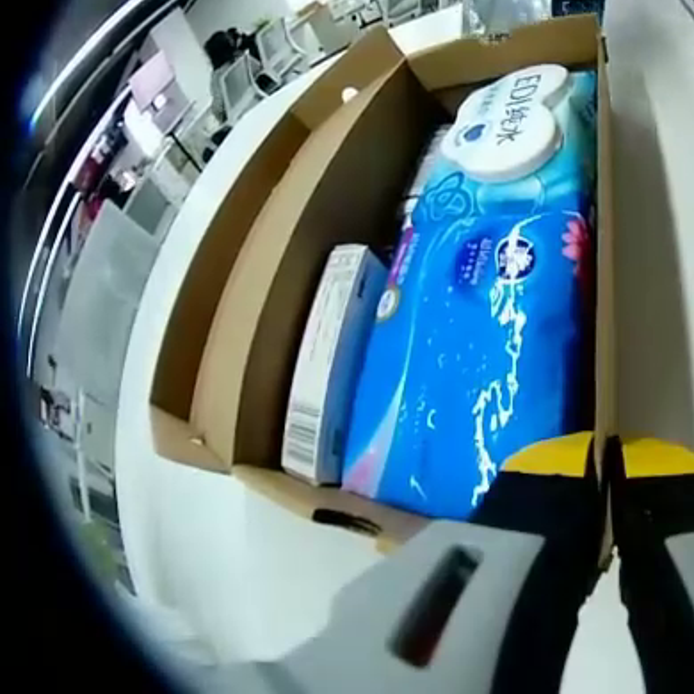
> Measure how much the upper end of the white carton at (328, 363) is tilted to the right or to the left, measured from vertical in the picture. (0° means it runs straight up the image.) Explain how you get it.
Ends: upper (361, 245); lower (312, 484)
Result: Right by 12 degrees
